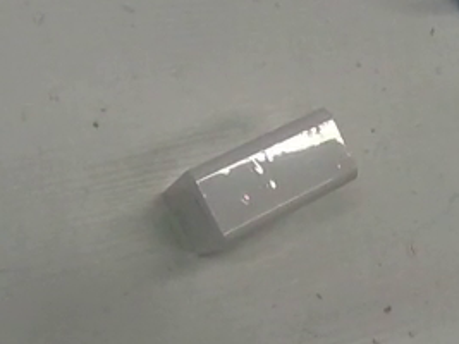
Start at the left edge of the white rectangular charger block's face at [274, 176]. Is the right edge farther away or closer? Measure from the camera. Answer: farther away
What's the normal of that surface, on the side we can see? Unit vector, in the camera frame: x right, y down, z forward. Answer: (0.27, -0.16, -0.95)
